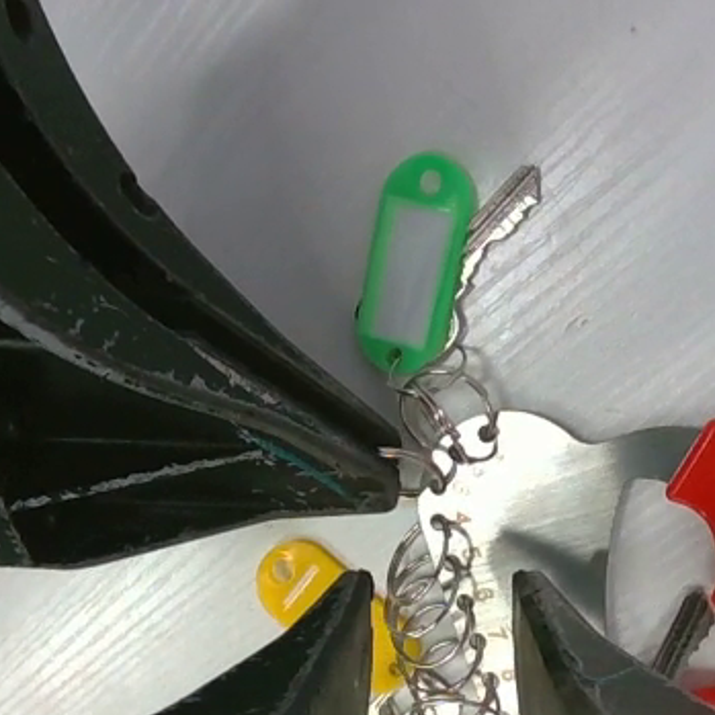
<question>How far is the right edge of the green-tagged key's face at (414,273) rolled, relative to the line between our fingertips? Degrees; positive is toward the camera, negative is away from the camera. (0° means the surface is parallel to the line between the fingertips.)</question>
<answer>17</answer>
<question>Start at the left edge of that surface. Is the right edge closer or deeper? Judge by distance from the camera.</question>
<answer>Closer</answer>
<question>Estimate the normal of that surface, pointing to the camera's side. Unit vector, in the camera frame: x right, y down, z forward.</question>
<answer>(-0.40, 0.02, -0.92)</answer>
